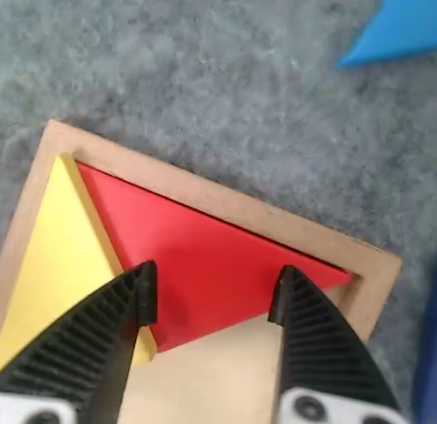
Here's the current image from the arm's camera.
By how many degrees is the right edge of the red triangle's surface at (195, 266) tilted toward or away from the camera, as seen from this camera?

0 degrees

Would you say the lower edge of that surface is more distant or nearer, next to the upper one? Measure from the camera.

more distant

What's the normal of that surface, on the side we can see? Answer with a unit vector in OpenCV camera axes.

x=0.05, y=0.13, z=-0.99

